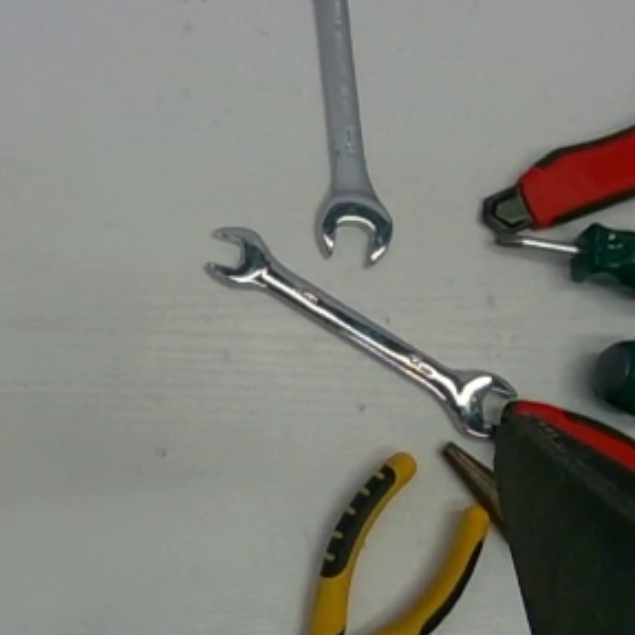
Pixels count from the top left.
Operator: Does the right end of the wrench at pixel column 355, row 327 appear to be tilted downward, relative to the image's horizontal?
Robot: Yes.
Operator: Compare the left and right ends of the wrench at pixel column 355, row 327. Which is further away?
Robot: Right.
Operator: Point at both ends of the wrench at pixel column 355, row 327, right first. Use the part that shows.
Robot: column 504, row 418 and column 210, row 239
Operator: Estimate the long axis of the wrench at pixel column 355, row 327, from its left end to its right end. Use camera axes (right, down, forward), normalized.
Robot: x=0.85, y=0.52, z=0.11
